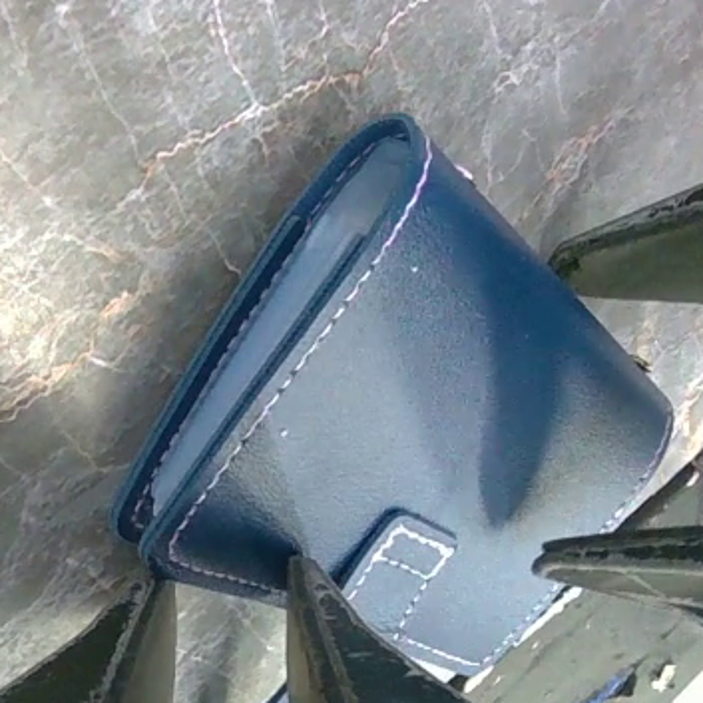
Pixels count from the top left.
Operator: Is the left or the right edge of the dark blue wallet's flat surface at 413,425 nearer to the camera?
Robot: the left edge
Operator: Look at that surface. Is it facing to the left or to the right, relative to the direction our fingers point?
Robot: to the right
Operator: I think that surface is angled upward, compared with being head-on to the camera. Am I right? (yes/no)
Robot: no
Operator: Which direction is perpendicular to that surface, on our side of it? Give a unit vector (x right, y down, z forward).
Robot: (0.56, 0.37, -0.74)
